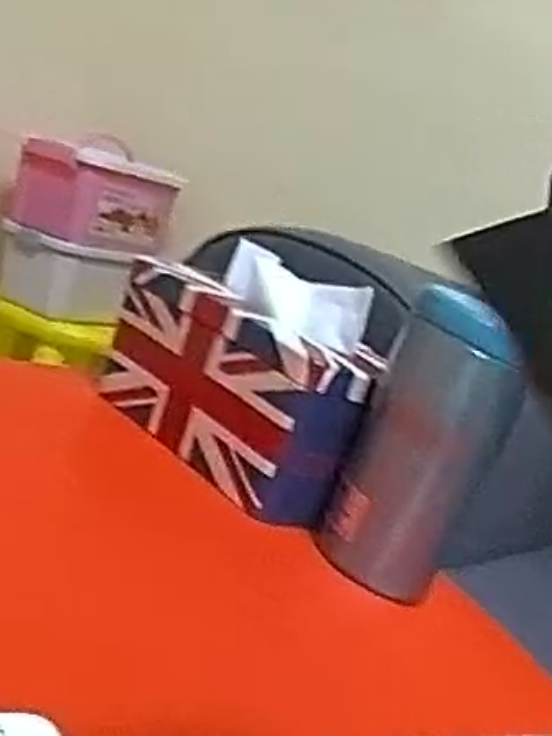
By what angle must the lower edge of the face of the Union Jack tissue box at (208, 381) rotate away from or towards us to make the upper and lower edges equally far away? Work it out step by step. Normal (right, down, forward): (-0.70, -0.11, -0.70)
Result: Turn it away from us by 8 degrees
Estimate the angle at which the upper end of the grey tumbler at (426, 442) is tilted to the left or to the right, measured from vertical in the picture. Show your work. Ends: upper (485, 302); lower (360, 582)
Result: Right by 24 degrees
